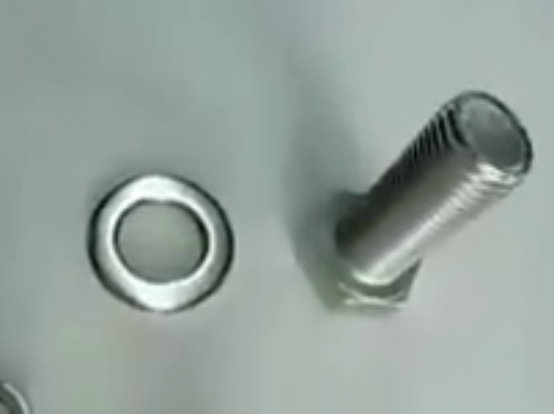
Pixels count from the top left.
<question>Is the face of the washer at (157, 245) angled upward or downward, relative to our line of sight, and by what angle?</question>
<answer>up by 21°</answer>
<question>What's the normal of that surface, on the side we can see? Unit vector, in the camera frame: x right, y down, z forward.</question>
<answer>[0.29, -0.42, -0.86]</answer>
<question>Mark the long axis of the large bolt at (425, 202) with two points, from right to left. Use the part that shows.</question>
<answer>(512, 113) and (333, 287)</answer>
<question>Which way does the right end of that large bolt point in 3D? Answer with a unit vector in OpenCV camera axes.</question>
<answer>[0.31, -0.47, -0.82]</answer>
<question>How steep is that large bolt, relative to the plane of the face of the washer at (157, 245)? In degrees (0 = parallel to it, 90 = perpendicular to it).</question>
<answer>86°</answer>
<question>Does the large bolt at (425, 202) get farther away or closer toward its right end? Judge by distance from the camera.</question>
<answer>closer</answer>
